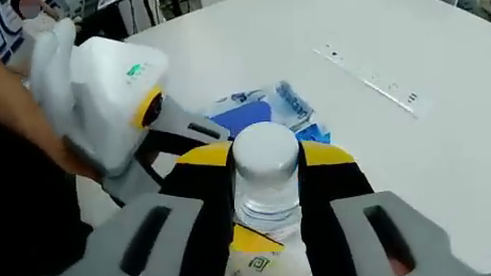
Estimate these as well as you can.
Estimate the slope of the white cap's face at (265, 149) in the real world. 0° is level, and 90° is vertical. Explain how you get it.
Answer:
Normal (right, down, forward): [-0.09, -0.57, -0.82]
Up: [-0.16, -0.56, -0.82]
Result: 4°
